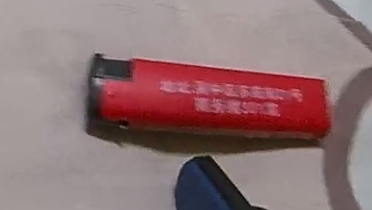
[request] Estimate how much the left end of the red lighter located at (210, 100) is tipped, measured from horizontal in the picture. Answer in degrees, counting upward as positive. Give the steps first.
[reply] Ends: left (87, 86); right (332, 111)
Result: 6
